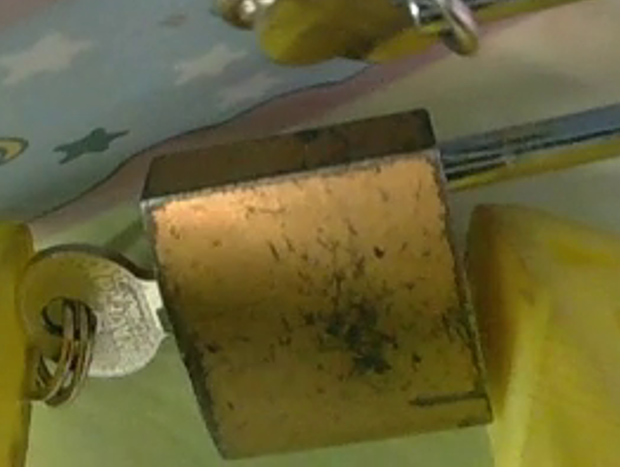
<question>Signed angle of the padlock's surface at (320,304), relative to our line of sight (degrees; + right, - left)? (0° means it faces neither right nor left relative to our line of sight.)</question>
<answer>0</answer>
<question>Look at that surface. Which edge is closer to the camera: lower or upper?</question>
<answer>The upper edge</answer>
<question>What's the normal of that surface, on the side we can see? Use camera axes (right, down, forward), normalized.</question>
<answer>[0.00, 0.51, -0.86]</answer>
